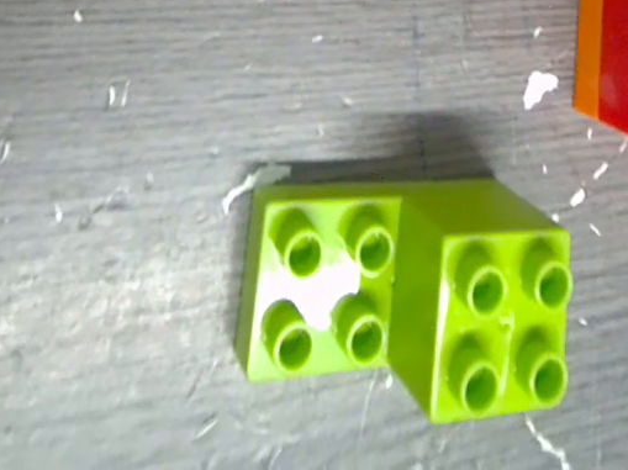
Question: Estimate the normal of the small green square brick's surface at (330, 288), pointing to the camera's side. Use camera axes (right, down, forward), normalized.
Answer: (0.35, 0.33, -0.88)

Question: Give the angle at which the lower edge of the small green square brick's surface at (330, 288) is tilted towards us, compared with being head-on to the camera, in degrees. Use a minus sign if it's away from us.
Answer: -23

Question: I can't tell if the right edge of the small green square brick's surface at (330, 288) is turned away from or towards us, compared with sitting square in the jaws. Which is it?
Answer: away

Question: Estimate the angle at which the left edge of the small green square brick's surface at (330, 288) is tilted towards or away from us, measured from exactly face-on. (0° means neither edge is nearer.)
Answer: towards by 23°

